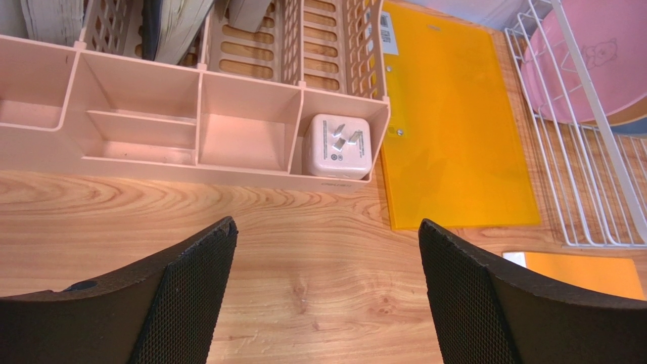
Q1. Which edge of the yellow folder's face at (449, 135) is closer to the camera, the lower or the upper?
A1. lower

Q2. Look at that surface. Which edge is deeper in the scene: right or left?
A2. right

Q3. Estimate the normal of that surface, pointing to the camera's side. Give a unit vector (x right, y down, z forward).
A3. [0.38, -0.29, -0.88]

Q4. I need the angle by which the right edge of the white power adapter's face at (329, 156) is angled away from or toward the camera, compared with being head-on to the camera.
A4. away by 15 deg

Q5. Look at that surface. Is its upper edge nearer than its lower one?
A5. no

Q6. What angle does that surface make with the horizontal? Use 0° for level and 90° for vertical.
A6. 5 deg

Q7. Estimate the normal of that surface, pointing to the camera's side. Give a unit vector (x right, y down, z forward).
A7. [0.24, -0.25, -0.94]

